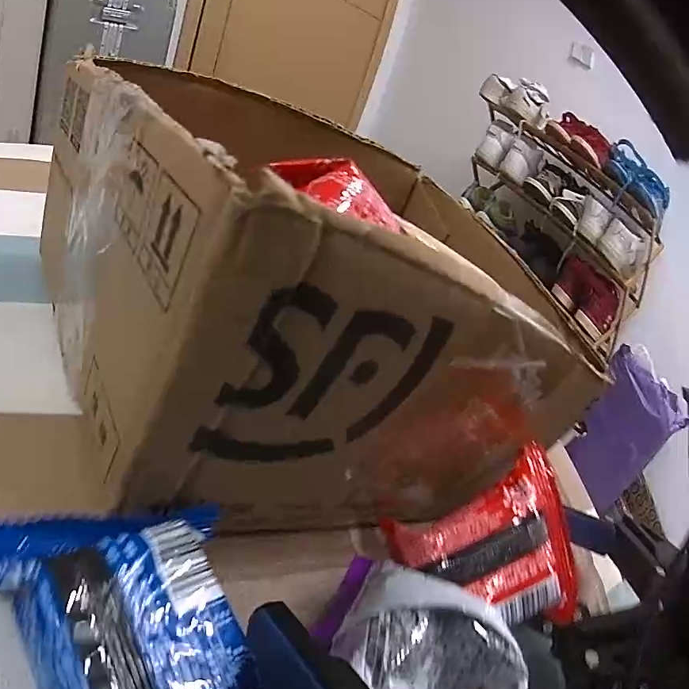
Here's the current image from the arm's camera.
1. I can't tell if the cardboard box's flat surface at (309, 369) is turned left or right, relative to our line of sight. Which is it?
Right.
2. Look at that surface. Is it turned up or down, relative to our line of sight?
Down.
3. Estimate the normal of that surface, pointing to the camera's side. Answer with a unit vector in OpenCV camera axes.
(0.42, 0.67, -0.62)
